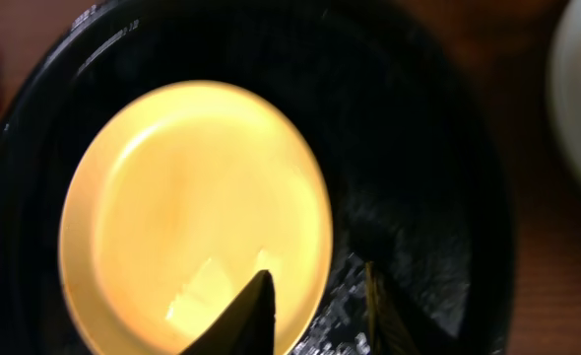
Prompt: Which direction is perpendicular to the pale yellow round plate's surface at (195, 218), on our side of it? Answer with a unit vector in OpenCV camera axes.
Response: x=-0.29, y=-0.11, z=-0.95

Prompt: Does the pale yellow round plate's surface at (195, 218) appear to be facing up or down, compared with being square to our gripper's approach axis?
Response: up

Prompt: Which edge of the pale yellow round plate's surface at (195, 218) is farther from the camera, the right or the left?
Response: left

